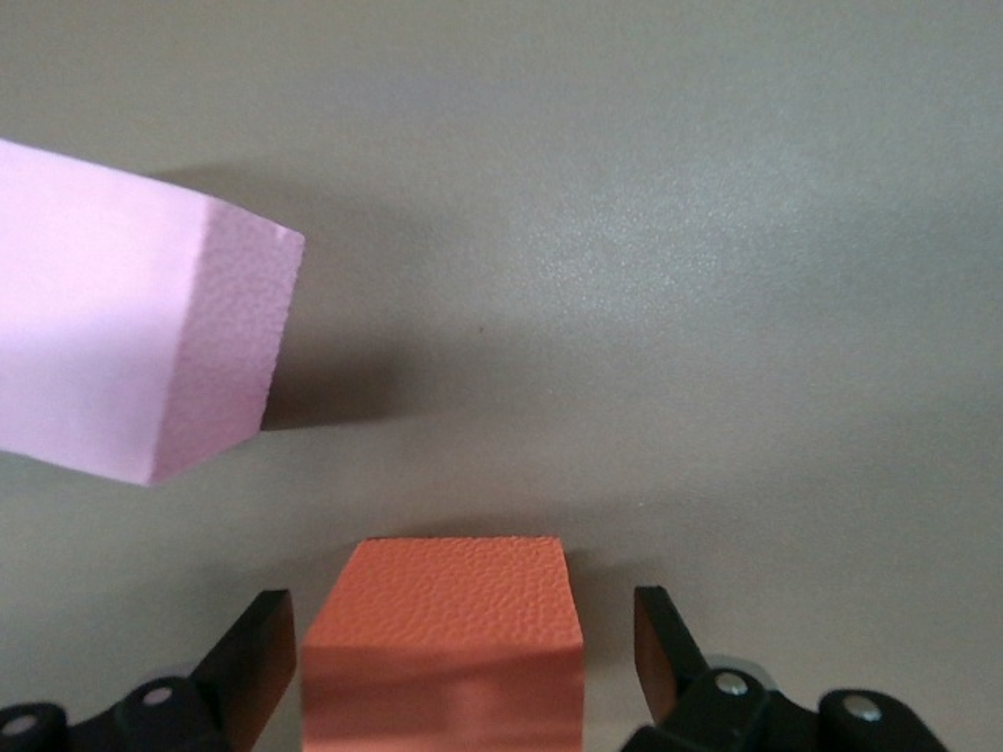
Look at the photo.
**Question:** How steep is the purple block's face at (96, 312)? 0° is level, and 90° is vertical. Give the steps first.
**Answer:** Normal (right, down, forward): x=0.04, y=0.10, z=-0.99
Up: x=0.00, y=0.10, z=-1.00
Result: 2°.

